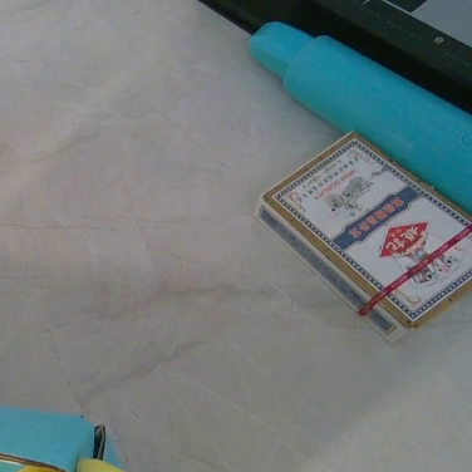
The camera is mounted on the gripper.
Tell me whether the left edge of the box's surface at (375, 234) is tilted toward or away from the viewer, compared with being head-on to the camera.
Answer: Toward the viewer.
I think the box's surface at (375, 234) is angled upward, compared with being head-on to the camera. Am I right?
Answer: Yes.
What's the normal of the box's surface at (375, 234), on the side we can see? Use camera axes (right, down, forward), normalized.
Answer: (0.10, -0.50, -0.86)
